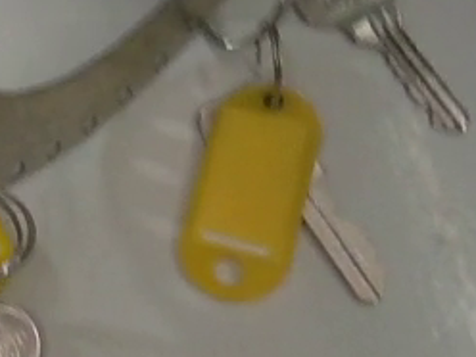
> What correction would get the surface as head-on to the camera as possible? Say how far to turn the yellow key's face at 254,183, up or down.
Turn it 21° down
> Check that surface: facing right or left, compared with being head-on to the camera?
Right
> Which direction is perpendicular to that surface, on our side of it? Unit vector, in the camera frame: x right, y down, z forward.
[0.17, -0.36, -0.92]
